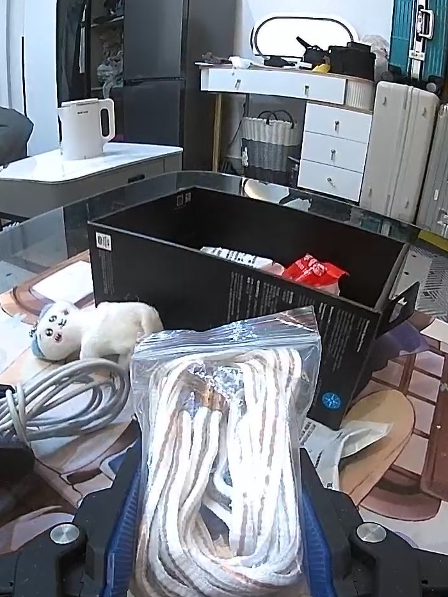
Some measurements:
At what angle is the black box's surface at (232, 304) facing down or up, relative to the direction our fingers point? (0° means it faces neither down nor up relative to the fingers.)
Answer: 22° down
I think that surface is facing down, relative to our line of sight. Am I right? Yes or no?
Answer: yes
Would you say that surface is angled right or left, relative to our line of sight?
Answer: left
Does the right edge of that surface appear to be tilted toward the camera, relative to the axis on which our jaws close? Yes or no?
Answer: yes
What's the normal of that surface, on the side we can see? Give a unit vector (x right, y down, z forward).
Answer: [-0.50, 0.39, -0.77]
